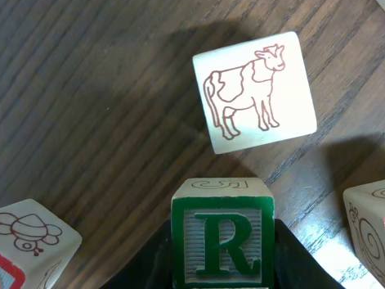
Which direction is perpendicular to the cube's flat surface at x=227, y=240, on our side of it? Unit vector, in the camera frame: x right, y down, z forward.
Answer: (-0.09, -0.02, -1.00)
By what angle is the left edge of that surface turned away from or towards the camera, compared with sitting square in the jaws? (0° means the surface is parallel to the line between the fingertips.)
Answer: 0 degrees
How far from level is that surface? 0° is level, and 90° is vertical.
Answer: 6 degrees
